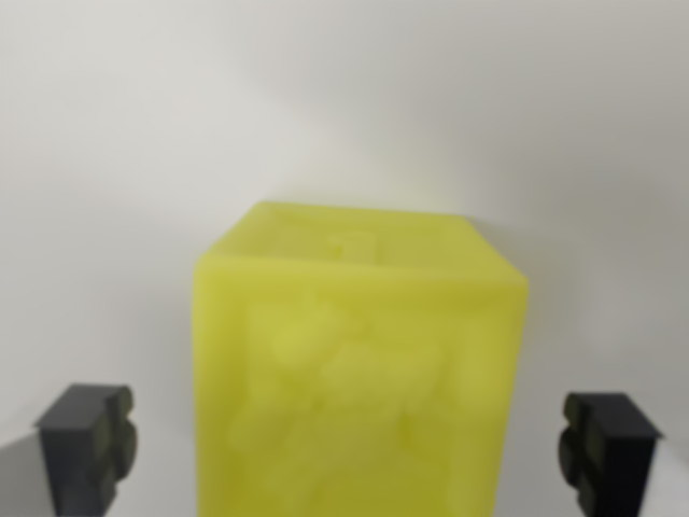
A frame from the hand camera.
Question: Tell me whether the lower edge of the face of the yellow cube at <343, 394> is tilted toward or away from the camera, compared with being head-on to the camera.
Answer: away

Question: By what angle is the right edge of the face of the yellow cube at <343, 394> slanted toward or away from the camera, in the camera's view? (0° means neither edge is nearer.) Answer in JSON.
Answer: {"direction": "toward", "degrees": 2}

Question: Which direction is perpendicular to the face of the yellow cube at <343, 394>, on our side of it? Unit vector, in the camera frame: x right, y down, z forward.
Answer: [-0.04, 0.20, -0.98]

